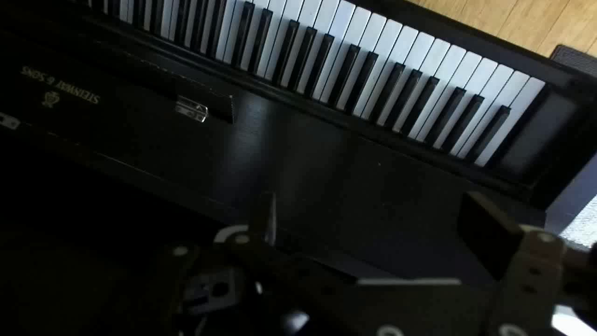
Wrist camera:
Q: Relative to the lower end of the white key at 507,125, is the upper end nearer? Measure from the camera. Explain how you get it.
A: Ends: upper 538,79; lower 479,166
Axis, lower to upper (right, down, forward): x=0.29, y=-0.82, z=-0.50
Result: Yes
